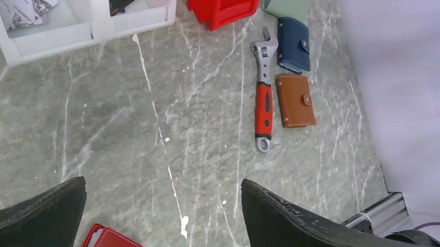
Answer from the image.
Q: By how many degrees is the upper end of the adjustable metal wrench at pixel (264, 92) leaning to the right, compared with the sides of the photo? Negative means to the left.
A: 0
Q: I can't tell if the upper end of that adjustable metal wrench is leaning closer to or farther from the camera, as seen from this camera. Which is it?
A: Farther
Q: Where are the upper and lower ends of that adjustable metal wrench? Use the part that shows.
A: (264, 26) and (263, 152)
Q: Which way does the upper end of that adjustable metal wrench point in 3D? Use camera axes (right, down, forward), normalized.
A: x=0.04, y=-0.95, z=0.31
